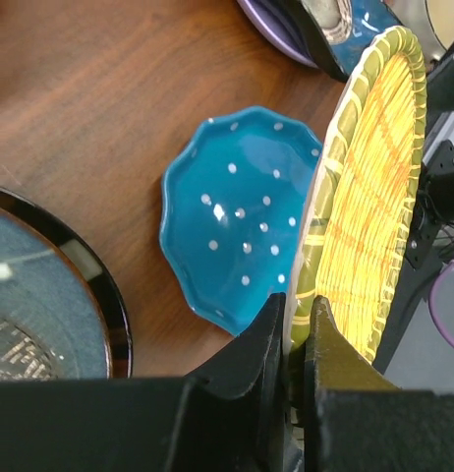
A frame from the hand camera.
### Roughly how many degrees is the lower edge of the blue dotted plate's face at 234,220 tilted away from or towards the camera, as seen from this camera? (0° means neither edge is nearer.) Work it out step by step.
Normal (right, down, forward): (0.47, -0.05, -0.88)
Result: 6° towards the camera

